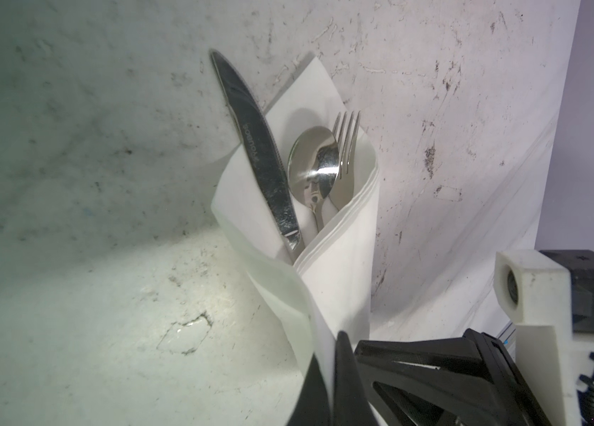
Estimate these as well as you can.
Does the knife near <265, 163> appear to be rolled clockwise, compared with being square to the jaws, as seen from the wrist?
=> no
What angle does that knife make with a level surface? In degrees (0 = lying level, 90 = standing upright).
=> 4°
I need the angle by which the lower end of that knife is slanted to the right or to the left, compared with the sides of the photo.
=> to the right by 21°
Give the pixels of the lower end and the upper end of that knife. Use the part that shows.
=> <301, 258> and <221, 46>
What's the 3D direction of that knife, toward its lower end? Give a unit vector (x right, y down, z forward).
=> (0.34, 0.89, 0.31)
